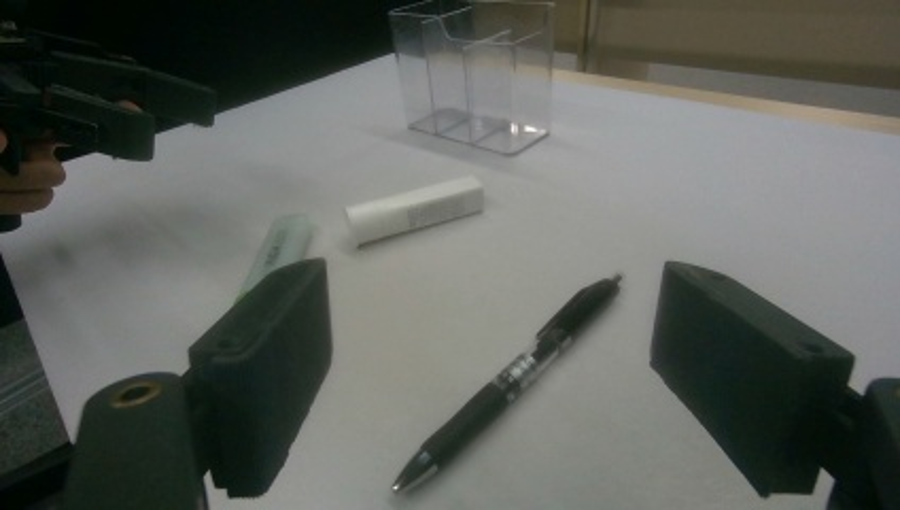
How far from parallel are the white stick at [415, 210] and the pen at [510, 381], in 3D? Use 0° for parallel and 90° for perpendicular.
21 deg
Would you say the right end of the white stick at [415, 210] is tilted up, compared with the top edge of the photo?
yes
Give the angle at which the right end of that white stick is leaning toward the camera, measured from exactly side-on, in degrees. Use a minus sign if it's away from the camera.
-15
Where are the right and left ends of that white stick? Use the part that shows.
[483, 191] and [347, 229]
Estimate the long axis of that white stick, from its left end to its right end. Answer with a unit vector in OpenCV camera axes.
(0.91, -0.29, 0.30)
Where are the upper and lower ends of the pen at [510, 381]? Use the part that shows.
[618, 273] and [396, 495]
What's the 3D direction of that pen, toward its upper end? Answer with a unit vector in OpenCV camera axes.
(0.69, -0.48, 0.54)
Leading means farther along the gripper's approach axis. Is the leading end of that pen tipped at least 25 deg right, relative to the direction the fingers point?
yes
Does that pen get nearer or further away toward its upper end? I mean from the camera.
further away
